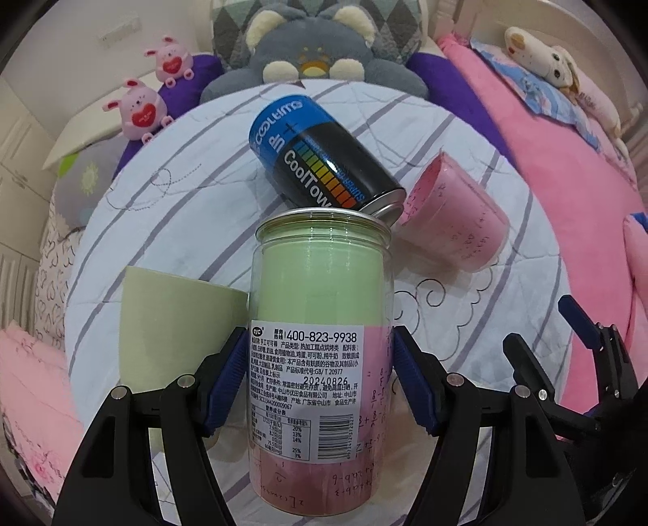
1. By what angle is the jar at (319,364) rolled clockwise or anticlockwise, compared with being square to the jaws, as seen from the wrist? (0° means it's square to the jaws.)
clockwise by 2°
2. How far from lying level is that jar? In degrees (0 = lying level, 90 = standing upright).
2°
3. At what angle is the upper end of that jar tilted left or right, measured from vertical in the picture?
right by 2°
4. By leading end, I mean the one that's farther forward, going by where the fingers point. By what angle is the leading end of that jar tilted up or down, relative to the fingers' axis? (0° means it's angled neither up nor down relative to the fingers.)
up by 60°
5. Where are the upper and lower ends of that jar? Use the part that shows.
(325,207) and (312,515)
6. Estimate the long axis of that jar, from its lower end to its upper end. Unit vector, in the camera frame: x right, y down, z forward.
(0.03, -0.97, 0.26)
